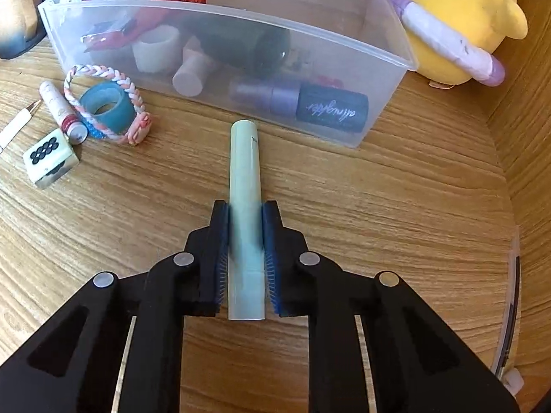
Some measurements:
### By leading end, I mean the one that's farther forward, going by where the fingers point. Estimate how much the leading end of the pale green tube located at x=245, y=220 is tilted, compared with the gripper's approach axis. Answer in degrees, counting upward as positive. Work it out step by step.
Ends: upper x=243, y=120; lower x=247, y=320
Axis, lower to upper (right, down, forward): (-0.08, -0.91, 0.40)
Fingers: (-0.12, -0.47, 0.87)
Result: 38

